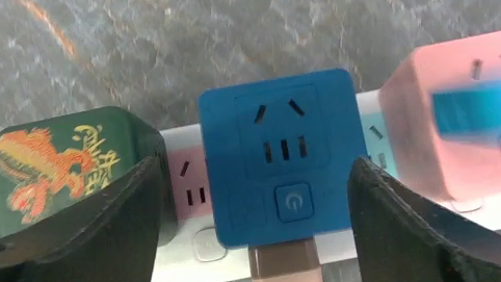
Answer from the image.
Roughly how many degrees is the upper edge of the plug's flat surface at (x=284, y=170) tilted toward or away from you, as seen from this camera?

Away from me by 5 deg.

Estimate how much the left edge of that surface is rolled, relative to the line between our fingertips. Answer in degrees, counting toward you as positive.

-1

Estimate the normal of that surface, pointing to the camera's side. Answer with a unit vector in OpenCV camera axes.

[-0.04, -0.15, -0.99]

